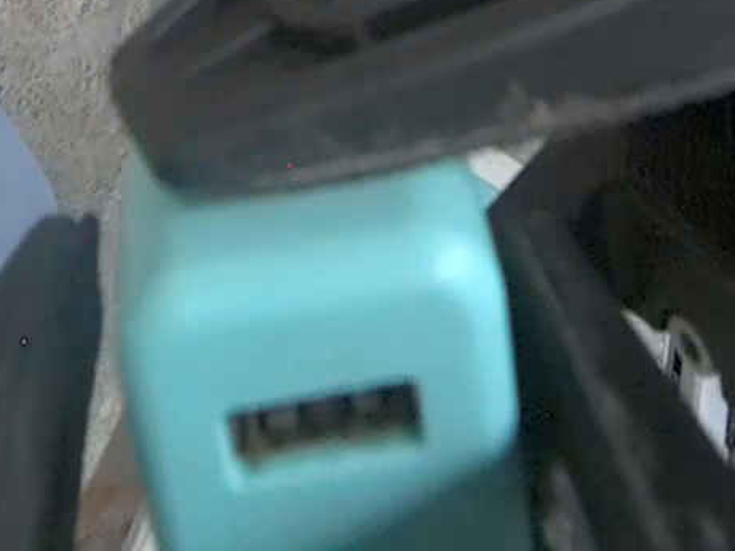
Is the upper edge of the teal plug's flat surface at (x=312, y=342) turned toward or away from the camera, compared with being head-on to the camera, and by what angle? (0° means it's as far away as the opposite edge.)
42 deg toward
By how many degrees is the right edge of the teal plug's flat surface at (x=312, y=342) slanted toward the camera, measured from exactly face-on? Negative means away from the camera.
-5
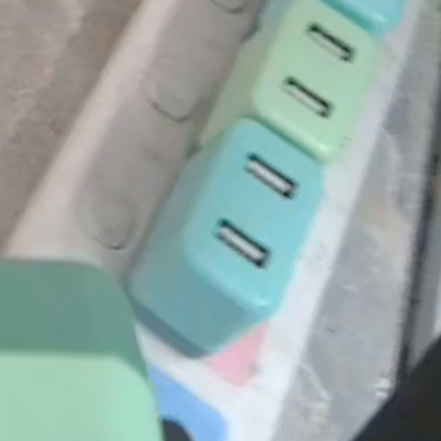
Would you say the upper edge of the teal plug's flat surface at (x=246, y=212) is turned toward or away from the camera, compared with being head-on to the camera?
Away
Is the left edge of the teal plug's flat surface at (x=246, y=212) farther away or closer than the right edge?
Closer
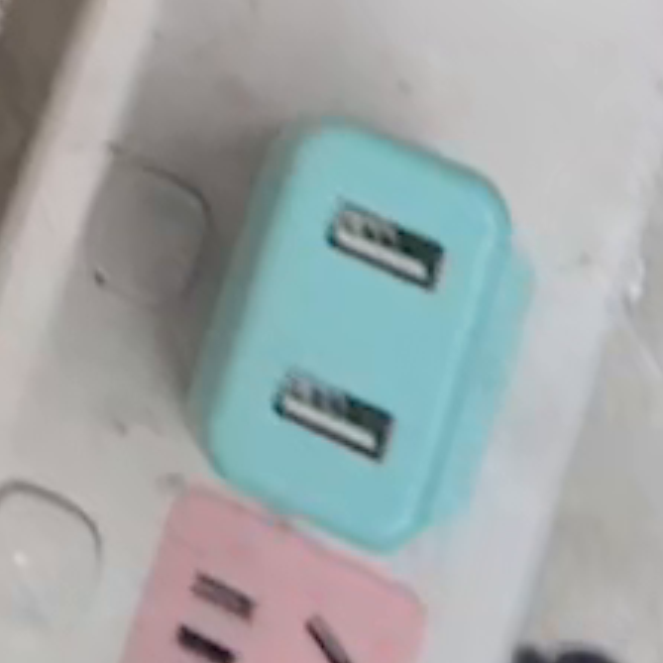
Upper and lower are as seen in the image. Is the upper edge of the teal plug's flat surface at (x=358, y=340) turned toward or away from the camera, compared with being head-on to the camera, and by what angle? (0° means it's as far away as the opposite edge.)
3 deg toward
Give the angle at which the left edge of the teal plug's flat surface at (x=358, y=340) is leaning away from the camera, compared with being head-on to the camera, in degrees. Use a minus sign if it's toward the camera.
-6
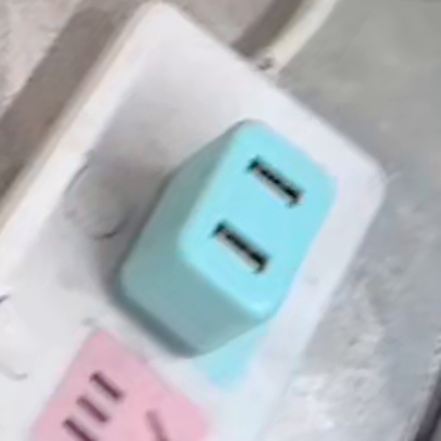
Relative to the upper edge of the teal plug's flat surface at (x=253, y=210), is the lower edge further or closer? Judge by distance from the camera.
Closer
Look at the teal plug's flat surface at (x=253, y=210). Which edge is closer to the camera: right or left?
Left
